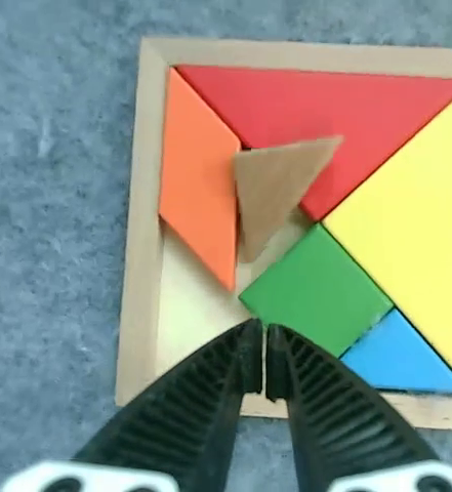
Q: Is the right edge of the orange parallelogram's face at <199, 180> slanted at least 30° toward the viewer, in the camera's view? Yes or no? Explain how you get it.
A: Normal (right, down, forward): (-0.23, -0.05, -0.97)
Result: No.
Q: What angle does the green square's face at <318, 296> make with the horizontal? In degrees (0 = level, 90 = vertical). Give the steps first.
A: Normal (right, down, forward): (-0.19, -0.04, -0.98)
Up: (-0.15, -0.06, -0.99)
Result: 2°.
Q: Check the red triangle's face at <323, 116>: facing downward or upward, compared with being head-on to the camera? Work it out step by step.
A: Normal (right, down, forward): (-0.16, -0.11, -0.98)
Result: Up.
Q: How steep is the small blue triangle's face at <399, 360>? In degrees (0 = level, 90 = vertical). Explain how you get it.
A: Normal (right, down, forward): (-0.15, -0.04, -0.99)
Up: (-0.15, -0.06, -0.99)
Result: 1°.
